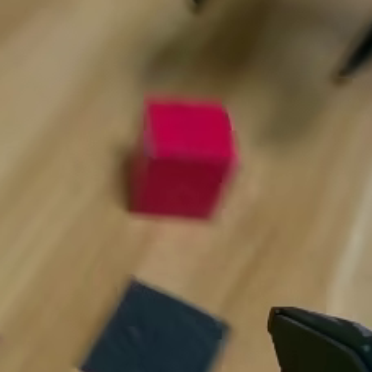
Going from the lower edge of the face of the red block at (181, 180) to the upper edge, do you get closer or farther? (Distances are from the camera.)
Closer
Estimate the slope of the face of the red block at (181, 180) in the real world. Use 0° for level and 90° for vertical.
89°
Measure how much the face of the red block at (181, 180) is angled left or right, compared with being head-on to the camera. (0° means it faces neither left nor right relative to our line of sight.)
Right by 6°
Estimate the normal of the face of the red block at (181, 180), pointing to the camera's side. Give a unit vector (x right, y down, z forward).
[0.08, 0.68, -0.73]
